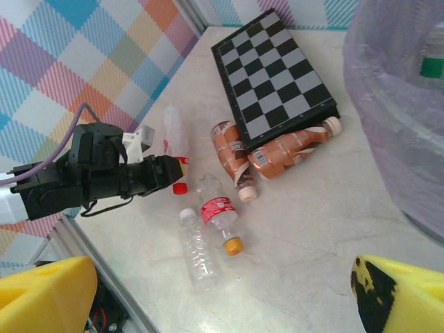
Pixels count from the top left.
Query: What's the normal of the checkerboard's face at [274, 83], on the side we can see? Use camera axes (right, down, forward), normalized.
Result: [-0.48, -0.43, -0.77]
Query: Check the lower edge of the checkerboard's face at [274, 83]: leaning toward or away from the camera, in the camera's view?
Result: toward the camera
